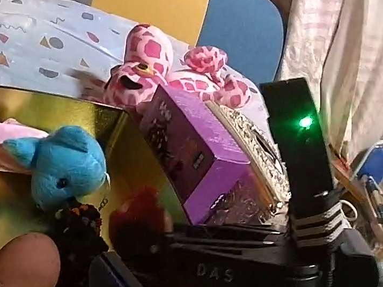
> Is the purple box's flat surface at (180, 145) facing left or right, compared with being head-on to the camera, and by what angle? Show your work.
Normal (right, down, forward): x=-0.69, y=-0.13, z=-0.71
Result: Left by 46°.
